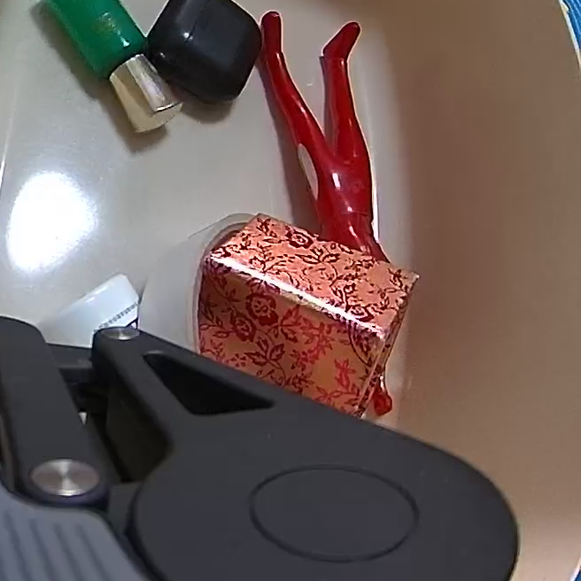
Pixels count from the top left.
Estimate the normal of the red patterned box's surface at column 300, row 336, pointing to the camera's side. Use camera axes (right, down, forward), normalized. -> [-0.22, 0.33, -0.92]
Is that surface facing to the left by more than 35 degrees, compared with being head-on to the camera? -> No
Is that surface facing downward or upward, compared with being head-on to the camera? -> Down
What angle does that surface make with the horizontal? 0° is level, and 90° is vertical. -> 52 degrees
